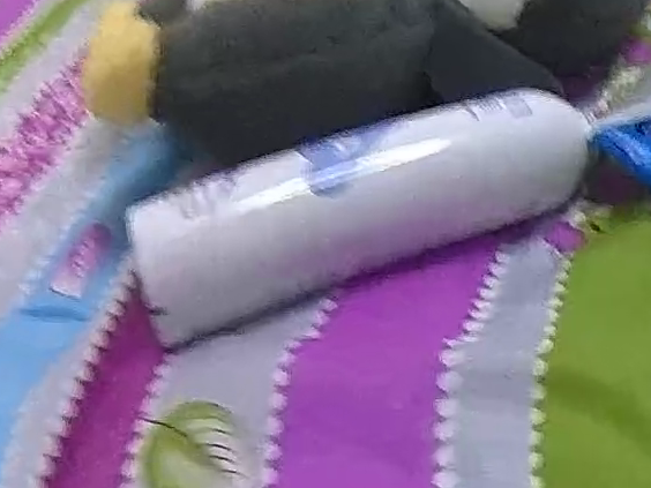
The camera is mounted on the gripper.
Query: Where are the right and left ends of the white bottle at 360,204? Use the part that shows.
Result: 592,132 and 139,294
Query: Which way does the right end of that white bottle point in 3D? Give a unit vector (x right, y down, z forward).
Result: [0.93, -0.31, 0.18]
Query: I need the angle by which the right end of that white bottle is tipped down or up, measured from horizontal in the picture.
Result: Up by 20°.
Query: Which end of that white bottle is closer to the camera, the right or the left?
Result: Left.
